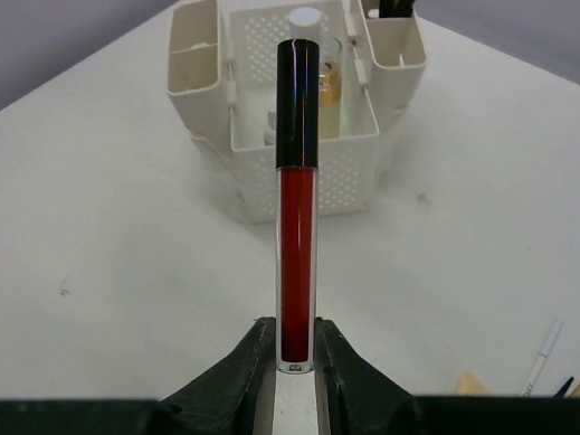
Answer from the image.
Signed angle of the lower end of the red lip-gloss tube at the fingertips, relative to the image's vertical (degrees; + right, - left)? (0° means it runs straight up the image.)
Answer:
0
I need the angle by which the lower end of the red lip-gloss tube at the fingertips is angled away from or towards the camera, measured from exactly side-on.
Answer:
2 degrees towards
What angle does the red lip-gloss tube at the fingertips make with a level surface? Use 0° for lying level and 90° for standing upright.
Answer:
35 degrees
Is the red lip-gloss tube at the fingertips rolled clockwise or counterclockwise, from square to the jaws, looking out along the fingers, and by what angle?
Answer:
1 degree clockwise
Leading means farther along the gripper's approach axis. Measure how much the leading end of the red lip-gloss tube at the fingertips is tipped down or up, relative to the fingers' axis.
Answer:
46 degrees up
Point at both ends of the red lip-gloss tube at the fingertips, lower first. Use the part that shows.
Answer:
[298, 372] and [297, 39]
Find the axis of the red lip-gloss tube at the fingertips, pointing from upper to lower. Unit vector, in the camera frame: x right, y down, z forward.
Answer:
(0.00, 1.00, -0.03)
